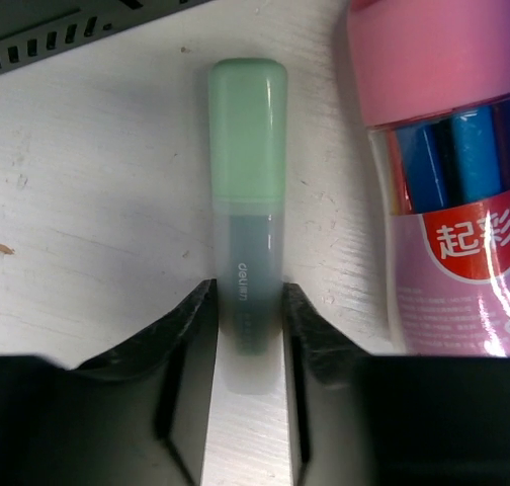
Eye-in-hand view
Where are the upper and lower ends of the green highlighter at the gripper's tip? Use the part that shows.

(245, 59) and (251, 354)

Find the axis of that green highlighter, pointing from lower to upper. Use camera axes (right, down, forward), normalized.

(-0.01, -0.95, -0.32)

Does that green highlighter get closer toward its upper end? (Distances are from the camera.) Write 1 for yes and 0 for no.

1

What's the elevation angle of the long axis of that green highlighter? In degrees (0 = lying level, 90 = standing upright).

1°

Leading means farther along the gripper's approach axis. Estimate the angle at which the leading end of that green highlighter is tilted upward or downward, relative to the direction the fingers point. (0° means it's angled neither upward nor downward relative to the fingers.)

58° upward

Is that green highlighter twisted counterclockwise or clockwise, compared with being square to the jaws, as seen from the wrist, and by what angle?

0°

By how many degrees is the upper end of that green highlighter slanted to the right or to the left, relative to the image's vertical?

1° to the left

